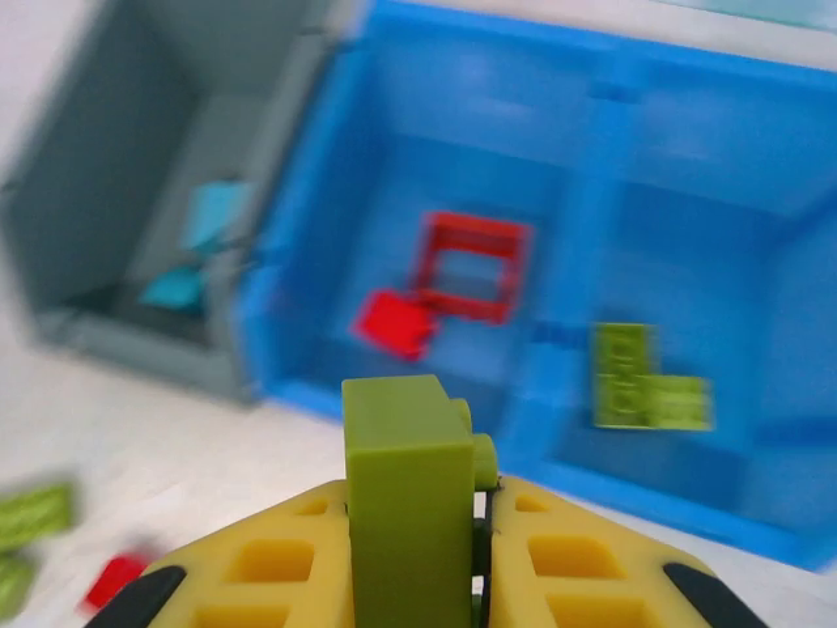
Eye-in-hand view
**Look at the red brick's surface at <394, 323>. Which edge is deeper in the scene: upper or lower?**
upper

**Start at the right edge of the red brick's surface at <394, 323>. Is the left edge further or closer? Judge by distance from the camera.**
further

